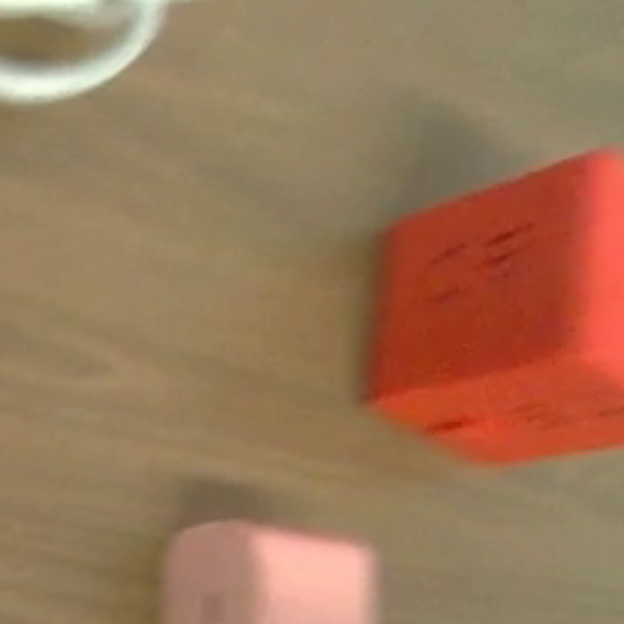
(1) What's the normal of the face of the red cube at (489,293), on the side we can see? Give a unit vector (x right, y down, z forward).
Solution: x=-0.61, y=-0.38, z=-0.69
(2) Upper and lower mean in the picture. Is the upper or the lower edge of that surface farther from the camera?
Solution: Upper
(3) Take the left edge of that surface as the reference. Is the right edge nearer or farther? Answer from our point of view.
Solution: Nearer
